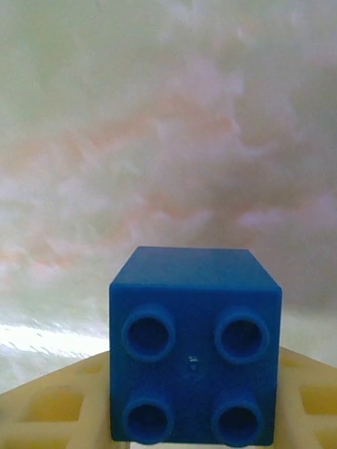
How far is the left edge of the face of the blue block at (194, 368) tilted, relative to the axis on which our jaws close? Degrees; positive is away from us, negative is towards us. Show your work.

Normal (right, down, forward): (-0.05, 0.09, -0.99)
Line between the fingertips: (1.00, -0.03, -0.05)
Result: 0

